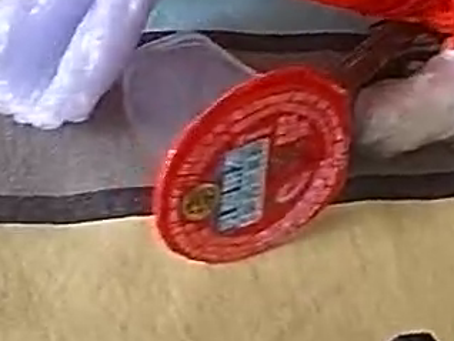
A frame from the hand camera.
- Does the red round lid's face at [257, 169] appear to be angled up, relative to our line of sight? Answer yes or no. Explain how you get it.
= Normal (right, down, forward): [0.51, 0.55, -0.66]
Result: no
